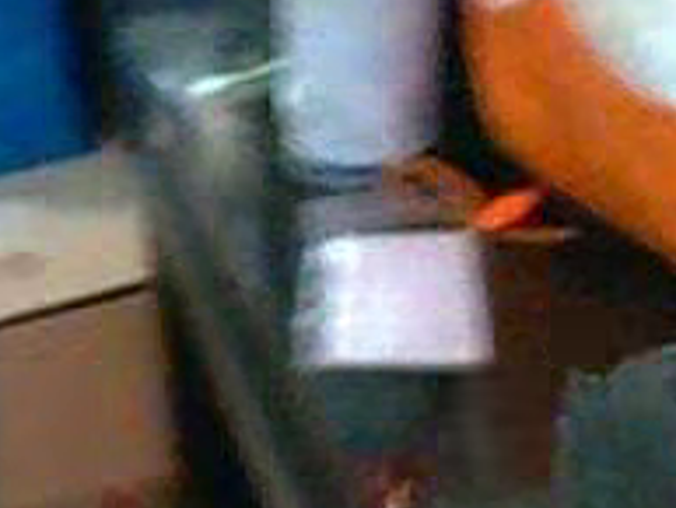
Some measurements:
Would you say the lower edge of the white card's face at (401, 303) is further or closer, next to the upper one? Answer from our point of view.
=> Closer
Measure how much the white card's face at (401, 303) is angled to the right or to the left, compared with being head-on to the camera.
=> Left by 1 degree
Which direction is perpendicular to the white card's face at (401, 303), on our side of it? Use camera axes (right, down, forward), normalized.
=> [-0.04, -0.83, -0.55]
